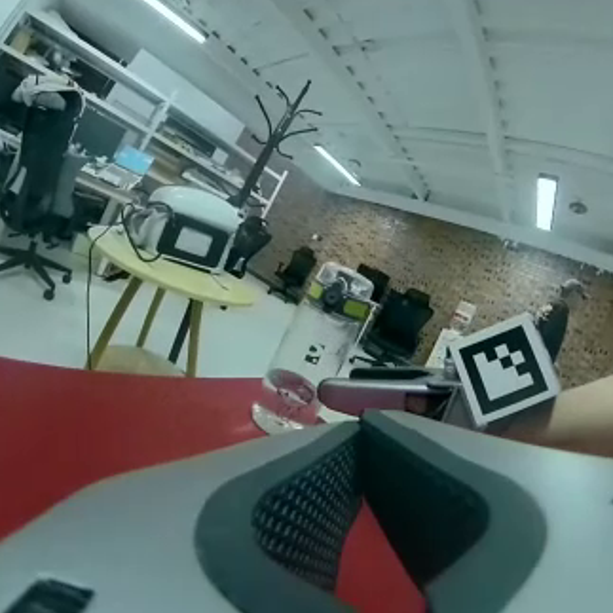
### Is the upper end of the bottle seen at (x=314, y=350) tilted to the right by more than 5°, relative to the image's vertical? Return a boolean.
True

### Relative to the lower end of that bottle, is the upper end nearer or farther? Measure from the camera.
Nearer.

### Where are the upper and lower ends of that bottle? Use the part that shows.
(x=357, y=272) and (x=269, y=433)

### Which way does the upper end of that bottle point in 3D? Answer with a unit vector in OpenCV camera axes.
x=0.45, y=-0.85, z=-0.25

